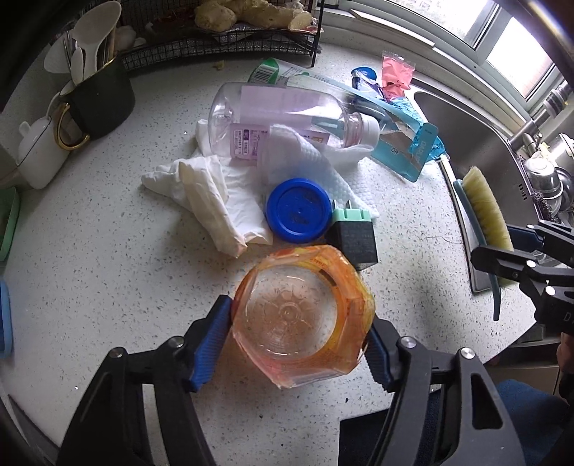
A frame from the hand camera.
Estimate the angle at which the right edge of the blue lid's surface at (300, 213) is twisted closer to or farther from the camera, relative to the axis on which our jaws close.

6° farther

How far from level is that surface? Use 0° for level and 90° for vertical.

15°

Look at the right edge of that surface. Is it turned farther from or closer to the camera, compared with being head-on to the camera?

farther

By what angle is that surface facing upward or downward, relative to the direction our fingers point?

18° up

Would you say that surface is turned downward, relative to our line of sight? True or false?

false

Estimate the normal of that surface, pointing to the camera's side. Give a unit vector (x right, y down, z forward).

[0.10, -0.09, -0.99]

